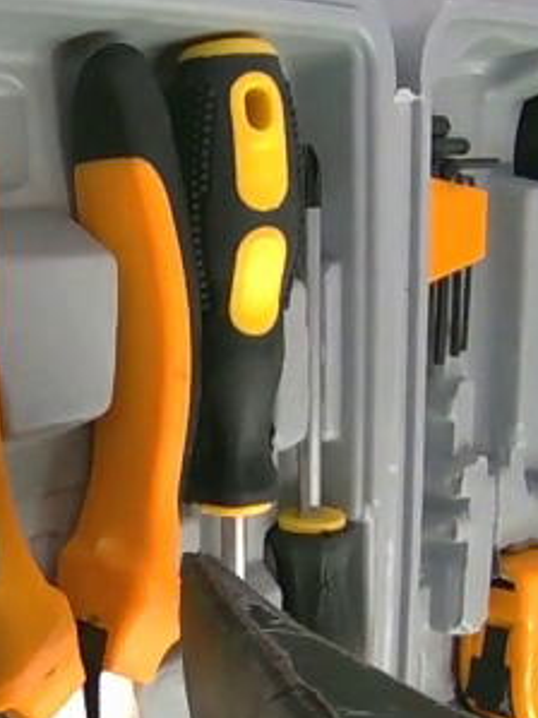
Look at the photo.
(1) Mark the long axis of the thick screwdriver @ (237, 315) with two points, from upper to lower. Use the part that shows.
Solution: (242, 35) and (231, 574)
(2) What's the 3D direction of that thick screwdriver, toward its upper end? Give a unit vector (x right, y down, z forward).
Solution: (0.02, -0.97, -0.22)
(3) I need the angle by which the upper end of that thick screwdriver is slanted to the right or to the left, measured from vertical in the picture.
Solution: To the right by 1°
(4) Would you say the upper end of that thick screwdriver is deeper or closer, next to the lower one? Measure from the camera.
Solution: Closer
